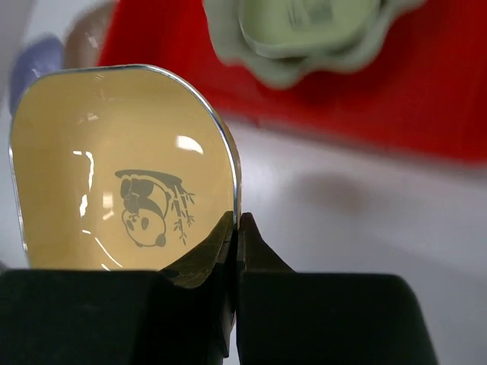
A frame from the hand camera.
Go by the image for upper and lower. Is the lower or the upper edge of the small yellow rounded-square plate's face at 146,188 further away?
Lower
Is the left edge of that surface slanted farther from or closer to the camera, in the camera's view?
Farther
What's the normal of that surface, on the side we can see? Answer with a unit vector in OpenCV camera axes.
(-0.35, 0.15, -0.92)
